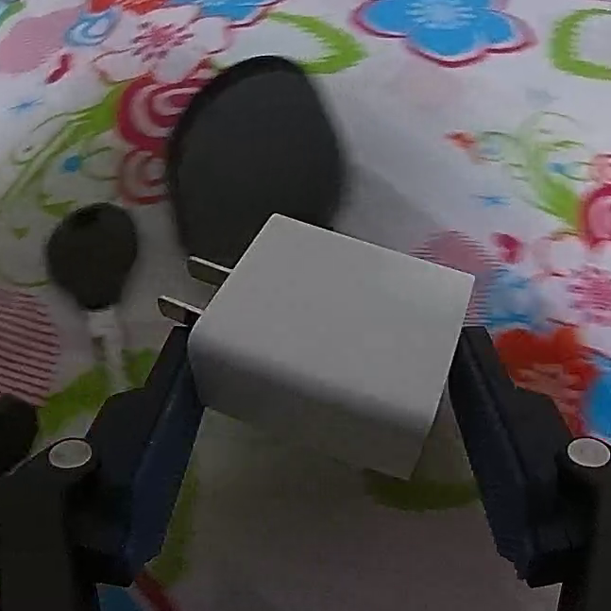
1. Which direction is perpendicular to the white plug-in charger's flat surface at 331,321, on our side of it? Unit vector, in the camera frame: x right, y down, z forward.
x=0.02, y=-0.60, z=-0.80
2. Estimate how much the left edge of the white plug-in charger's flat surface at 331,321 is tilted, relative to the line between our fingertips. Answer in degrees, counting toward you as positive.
2
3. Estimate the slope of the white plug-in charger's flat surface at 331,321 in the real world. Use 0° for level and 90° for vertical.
7°
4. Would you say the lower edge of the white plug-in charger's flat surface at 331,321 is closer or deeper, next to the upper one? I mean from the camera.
closer
